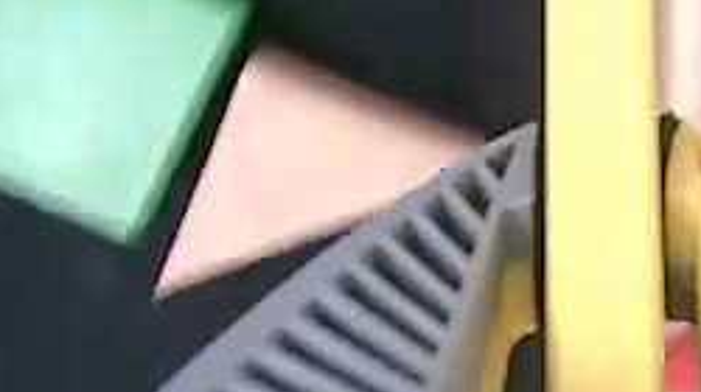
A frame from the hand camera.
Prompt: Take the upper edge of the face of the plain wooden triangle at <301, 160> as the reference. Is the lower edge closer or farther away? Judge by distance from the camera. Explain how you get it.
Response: Normal (right, down, forward): x=-0.15, y=0.43, z=-0.89
Result: farther away

